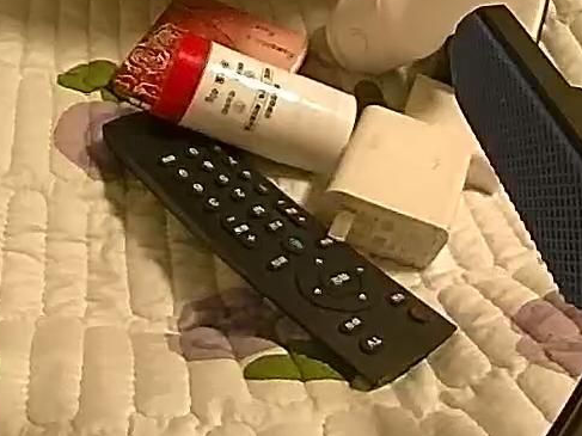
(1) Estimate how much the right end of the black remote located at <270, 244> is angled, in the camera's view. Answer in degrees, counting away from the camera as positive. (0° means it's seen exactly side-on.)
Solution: -27
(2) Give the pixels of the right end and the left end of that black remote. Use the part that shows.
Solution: <424, 367> and <123, 109>
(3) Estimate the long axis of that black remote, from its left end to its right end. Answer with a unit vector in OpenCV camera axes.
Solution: (0.69, 0.59, -0.42)
